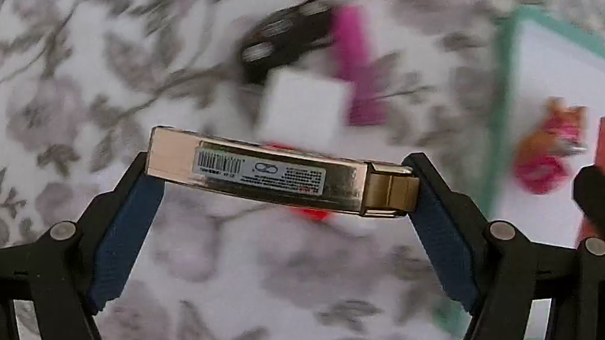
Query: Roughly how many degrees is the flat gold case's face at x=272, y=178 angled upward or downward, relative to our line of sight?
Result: 7° down
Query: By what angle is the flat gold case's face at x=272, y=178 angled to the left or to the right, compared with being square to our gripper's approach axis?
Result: 1° left
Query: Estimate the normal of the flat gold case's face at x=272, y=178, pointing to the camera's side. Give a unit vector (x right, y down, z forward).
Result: x=0.06, y=0.09, z=-0.99
